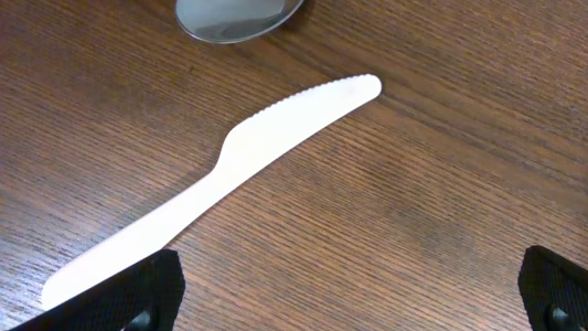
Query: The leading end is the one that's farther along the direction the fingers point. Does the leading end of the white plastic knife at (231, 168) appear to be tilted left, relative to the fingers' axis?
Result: nope
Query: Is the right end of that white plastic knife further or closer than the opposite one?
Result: closer
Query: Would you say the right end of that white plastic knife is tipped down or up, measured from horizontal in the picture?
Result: up
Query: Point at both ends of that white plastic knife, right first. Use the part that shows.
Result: (368, 65) and (44, 308)
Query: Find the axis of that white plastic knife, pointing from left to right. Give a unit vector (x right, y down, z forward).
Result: x=0.79, y=-0.60, z=-0.15
